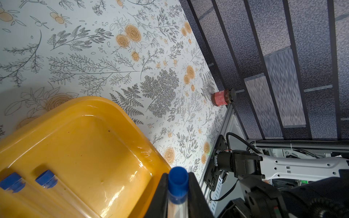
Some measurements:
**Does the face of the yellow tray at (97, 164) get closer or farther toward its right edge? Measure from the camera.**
Farther.

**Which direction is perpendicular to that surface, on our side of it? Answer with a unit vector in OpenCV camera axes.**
x=0.69, y=-0.14, z=-0.71

